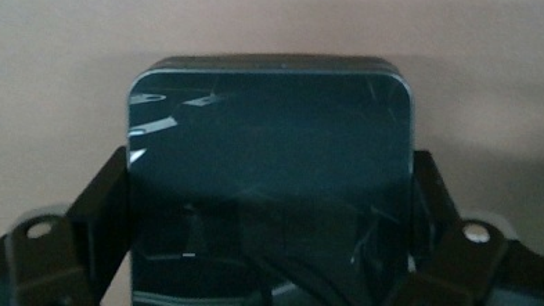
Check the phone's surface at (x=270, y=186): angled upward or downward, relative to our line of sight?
downward
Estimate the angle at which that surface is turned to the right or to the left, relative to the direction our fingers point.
0 deg
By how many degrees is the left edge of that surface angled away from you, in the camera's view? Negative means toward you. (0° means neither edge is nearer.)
4
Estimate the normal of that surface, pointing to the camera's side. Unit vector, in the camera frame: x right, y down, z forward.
(-0.06, 0.33, -0.94)
